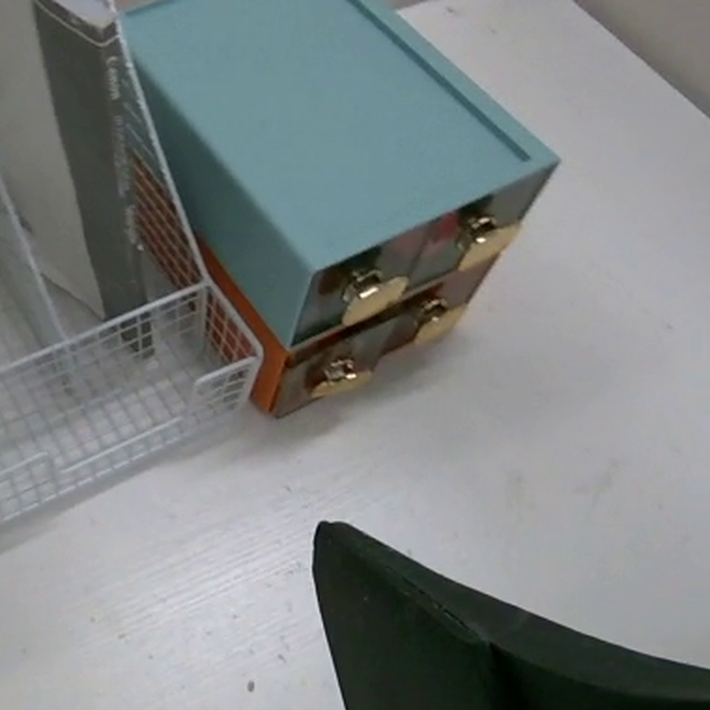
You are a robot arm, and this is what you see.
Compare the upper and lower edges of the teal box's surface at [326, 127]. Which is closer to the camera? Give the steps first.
Normal (right, down, forward): x=0.26, y=-0.56, z=-0.79
Result: The lower edge

